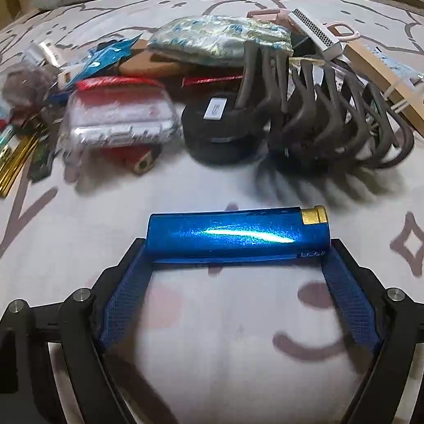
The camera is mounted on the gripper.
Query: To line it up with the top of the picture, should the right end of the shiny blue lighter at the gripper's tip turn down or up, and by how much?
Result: turn it 3° down
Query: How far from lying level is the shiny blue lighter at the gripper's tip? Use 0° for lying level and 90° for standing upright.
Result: 1°
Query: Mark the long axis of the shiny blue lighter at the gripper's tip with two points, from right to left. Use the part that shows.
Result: x=329, y=231 and x=145, y=239
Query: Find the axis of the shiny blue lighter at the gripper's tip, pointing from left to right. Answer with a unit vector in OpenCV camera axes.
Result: [0.99, -0.04, -0.13]
